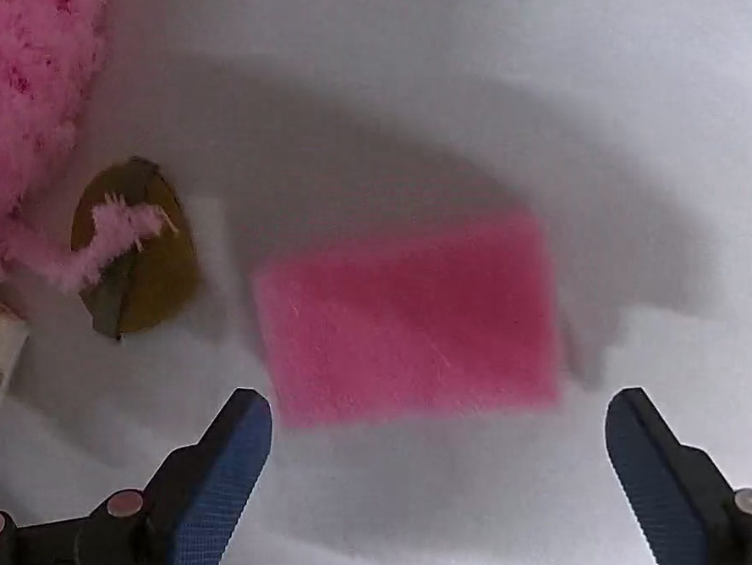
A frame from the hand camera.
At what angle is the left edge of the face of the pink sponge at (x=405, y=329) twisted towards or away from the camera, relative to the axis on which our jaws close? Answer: 6 degrees away
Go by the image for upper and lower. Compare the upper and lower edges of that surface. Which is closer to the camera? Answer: upper
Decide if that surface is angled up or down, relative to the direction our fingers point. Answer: up
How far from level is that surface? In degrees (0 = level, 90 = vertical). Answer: 0 degrees
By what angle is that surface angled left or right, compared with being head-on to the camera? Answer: 9 degrees left
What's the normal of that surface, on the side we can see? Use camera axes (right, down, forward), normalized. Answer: [-0.21, 0.13, -0.97]
